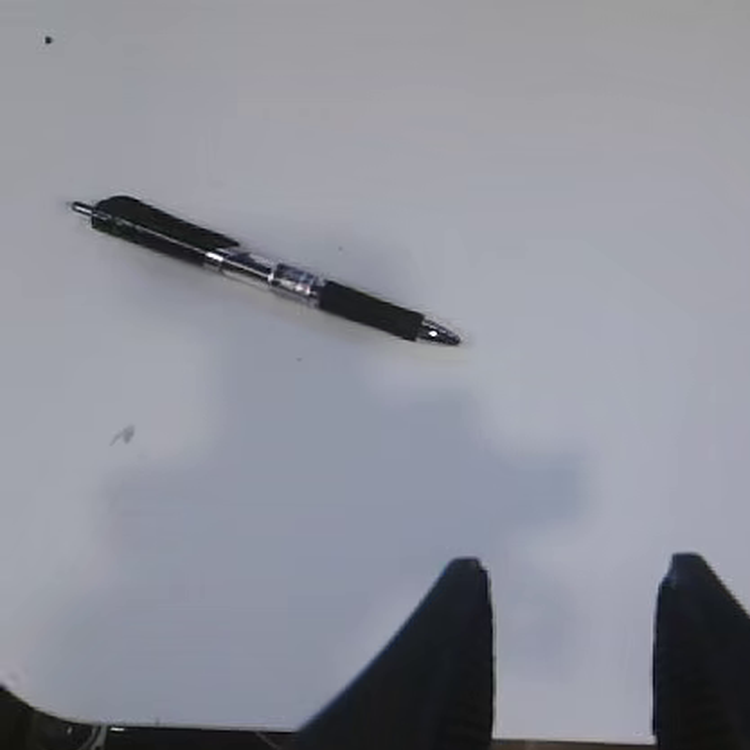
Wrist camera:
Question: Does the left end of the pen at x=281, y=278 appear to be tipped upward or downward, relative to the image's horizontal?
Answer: up

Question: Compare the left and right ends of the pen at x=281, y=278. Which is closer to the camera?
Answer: right

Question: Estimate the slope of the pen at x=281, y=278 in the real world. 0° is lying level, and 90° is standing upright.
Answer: 0 deg

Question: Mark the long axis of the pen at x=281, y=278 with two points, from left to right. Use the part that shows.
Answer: x=74, y=198 and x=458, y=346

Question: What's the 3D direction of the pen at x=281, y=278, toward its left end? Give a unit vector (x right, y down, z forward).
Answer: [-0.92, -0.36, 0.14]

